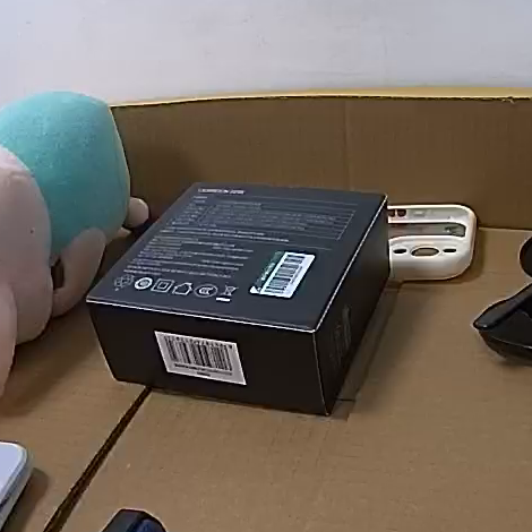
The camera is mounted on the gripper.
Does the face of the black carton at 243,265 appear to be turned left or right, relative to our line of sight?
left
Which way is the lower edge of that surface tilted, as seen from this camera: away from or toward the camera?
toward
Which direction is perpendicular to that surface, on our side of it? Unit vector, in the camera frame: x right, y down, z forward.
x=-0.14, y=-0.82, z=-0.56
